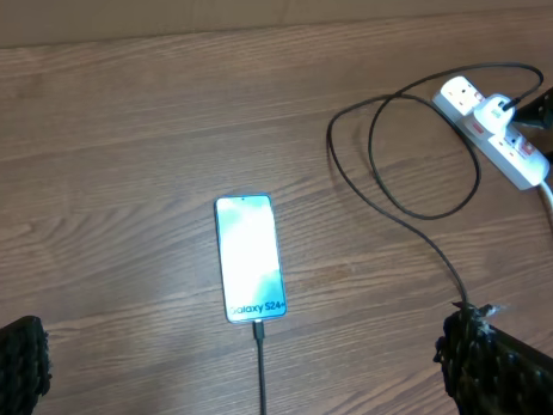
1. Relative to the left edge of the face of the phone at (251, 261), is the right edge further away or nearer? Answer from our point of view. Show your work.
Normal (right, down, forward): x=0.26, y=-0.27, z=-0.93
Result: Further away
